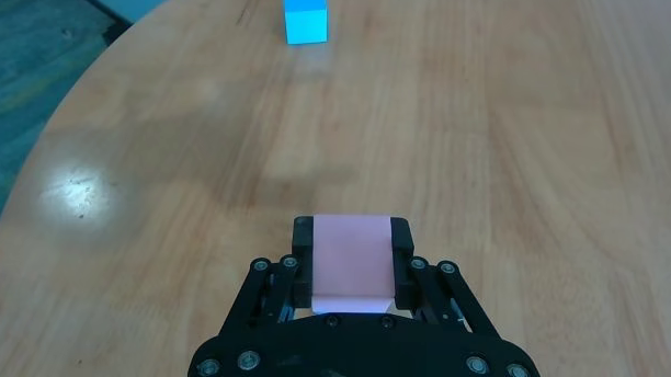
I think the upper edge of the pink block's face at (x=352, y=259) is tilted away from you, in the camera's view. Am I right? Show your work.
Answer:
Normal (right, down, forward): x=0.07, y=-0.46, z=-0.88
Result: Yes
